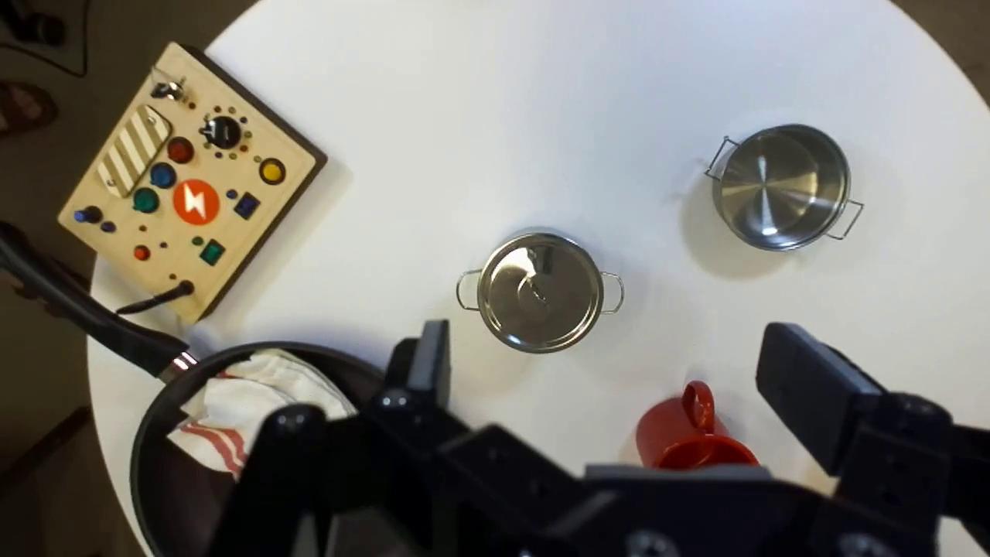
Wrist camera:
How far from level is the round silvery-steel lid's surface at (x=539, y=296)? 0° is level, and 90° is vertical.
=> 4°
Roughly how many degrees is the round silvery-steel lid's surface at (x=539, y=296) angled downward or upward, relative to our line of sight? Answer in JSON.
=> {"direction": "down", "degrees": 11}
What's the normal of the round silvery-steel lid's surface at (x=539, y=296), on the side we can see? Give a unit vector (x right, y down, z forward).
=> x=-0.09, y=0.16, z=-0.98
